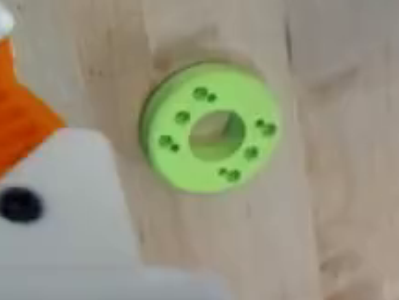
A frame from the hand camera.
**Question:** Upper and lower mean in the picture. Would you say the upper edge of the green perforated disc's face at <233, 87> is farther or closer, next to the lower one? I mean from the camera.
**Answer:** Closer.

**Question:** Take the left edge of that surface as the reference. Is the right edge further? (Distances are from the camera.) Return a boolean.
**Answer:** True

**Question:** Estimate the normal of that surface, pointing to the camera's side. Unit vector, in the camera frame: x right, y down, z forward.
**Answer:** x=0.43, y=0.46, z=-0.78

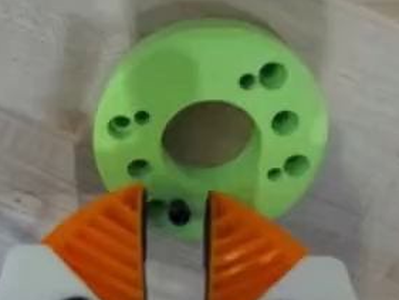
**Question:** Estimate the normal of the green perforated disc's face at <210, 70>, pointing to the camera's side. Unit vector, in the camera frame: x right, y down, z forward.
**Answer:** x=0.07, y=0.42, z=-0.90

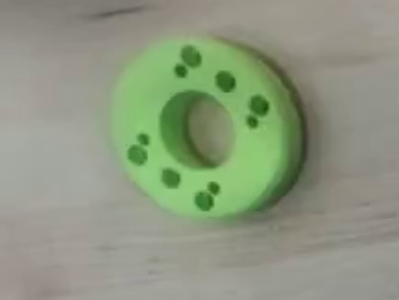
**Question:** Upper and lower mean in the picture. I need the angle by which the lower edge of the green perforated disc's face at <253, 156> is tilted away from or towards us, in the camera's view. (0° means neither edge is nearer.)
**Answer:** 2° away from us.

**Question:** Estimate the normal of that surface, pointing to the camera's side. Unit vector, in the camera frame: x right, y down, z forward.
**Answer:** x=-0.52, y=0.03, z=-0.85

